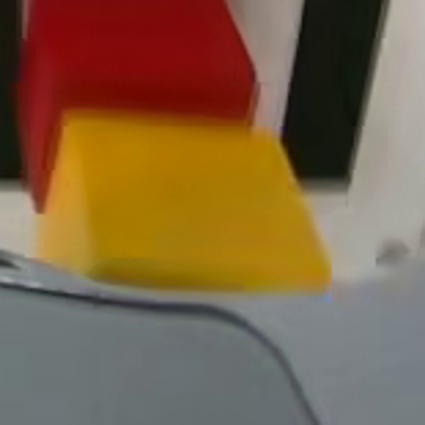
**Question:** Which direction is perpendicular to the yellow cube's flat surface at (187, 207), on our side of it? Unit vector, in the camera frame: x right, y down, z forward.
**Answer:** (0.24, -0.67, -0.70)

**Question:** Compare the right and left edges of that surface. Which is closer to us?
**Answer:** the left edge

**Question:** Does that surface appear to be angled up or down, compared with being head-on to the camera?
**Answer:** up

